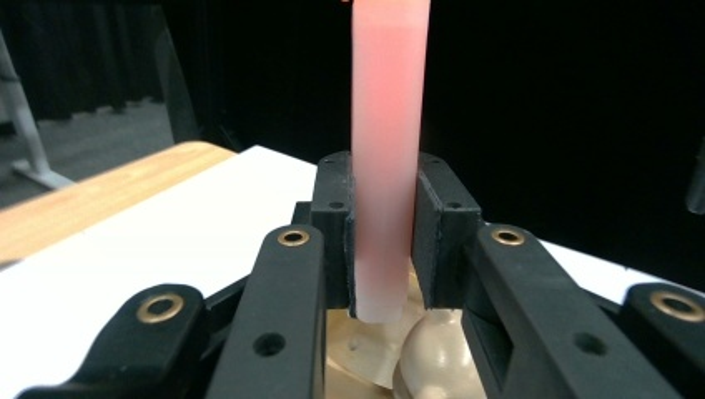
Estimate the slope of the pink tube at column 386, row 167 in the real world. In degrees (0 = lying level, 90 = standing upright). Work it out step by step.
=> Ends: upper column 395, row 0; lower column 377, row 322
Axis, lower to upper (right, down, forward): x=0.02, y=-0.95, z=-0.32
Up: x=0.13, y=-0.85, z=-0.51
Result: 77 deg
